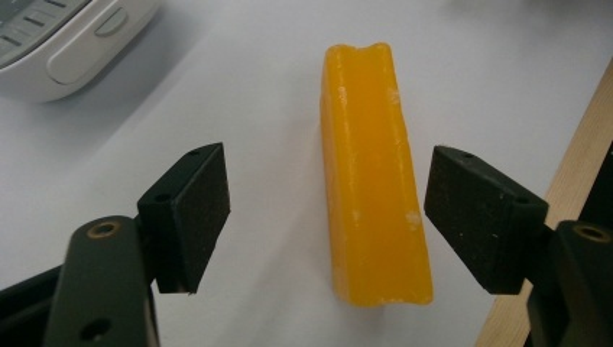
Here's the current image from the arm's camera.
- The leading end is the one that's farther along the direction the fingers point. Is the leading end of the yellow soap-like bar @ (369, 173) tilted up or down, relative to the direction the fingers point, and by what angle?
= Up by 55°.
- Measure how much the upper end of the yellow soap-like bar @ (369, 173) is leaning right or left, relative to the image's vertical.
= Left by 6°.
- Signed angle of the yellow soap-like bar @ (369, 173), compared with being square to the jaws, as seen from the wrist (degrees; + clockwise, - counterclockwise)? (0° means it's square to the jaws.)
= -3
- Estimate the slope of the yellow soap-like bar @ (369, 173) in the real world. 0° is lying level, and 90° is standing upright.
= 1°.
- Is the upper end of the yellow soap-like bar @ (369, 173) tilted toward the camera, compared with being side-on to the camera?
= No.
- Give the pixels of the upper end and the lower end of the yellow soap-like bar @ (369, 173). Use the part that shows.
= (355, 42) and (383, 305)
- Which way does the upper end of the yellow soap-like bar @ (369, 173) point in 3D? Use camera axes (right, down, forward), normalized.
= x=-0.04, y=-0.95, z=0.31
